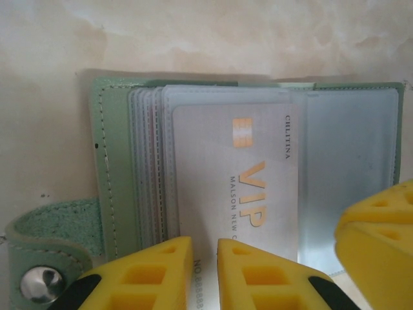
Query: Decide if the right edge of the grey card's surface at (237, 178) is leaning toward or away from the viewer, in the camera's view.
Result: Away.
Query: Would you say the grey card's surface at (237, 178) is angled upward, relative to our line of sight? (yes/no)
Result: No.
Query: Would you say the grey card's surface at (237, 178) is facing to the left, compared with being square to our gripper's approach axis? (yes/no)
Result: No.
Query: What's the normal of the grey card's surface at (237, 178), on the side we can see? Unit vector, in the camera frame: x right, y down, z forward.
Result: [0.38, 0.12, -0.92]
